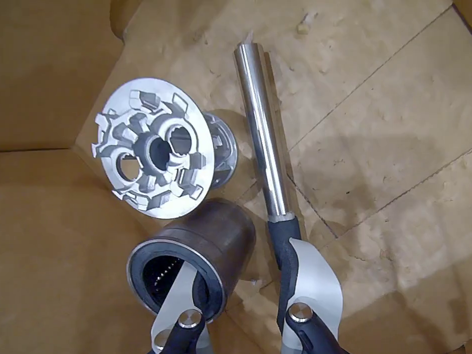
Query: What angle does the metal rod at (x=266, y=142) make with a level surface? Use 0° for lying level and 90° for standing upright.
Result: 2°
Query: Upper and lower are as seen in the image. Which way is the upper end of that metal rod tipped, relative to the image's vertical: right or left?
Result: Left
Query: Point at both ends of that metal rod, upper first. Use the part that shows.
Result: (x=246, y=42) and (x=281, y=221)
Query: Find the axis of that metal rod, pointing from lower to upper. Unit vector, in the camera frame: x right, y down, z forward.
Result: x=-0.21, y=-0.98, z=0.01
